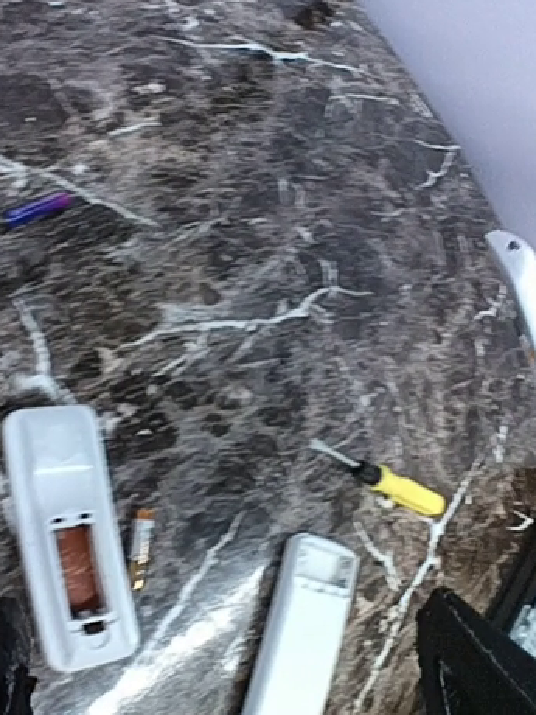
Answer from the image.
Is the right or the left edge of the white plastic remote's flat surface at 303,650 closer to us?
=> left
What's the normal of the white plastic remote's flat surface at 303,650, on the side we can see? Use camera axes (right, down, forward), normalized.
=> [0.57, -0.29, -0.77]
